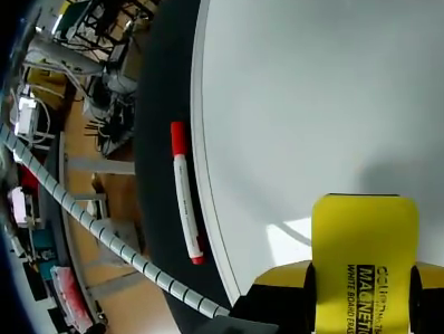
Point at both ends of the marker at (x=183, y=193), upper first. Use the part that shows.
(x=179, y=121) and (x=198, y=264)

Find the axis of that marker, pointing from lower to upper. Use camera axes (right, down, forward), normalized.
x=-0.12, y=-0.98, z=0.18

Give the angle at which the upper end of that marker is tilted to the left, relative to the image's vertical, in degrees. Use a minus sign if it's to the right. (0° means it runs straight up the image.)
8

